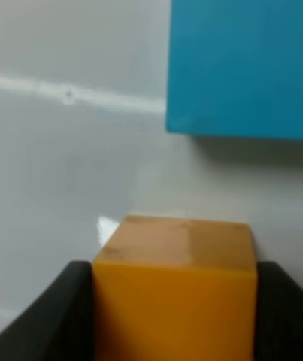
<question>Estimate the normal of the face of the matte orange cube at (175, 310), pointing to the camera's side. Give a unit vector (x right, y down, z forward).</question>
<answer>[-0.14, 0.17, -0.98]</answer>
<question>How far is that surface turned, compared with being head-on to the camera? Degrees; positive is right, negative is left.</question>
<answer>-6</answer>
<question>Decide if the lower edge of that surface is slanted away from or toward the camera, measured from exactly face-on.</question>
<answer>away</answer>
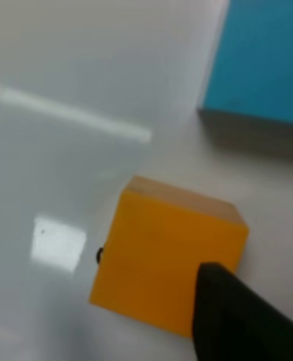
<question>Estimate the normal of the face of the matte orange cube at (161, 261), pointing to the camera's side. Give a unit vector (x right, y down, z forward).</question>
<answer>[-0.09, 0.11, -0.99]</answer>
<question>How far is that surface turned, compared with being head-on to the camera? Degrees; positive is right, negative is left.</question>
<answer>-4</answer>
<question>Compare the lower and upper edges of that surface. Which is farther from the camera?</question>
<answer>lower</answer>
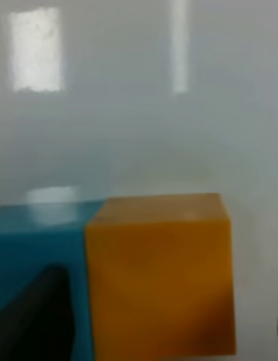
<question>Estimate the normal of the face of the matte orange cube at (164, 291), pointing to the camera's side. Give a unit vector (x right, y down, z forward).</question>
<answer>[-0.04, 0.13, -0.99]</answer>
